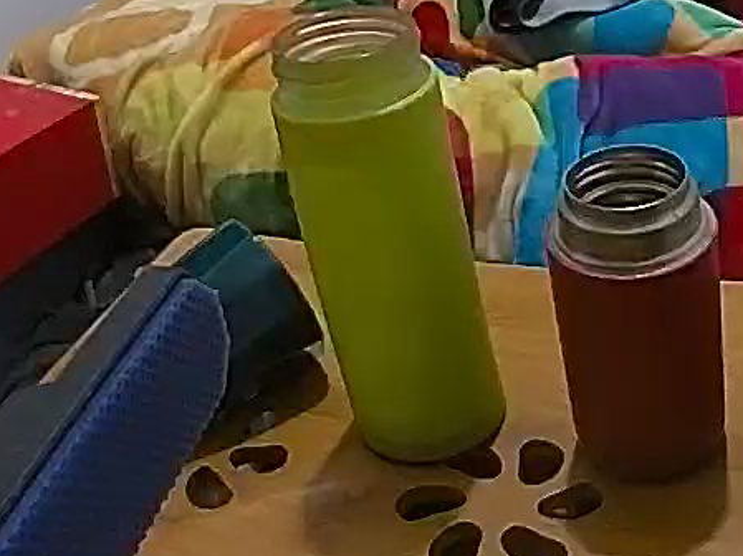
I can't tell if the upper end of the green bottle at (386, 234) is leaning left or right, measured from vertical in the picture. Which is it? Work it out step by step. Ends: upper (346, 6); lower (437, 459)
Result: left
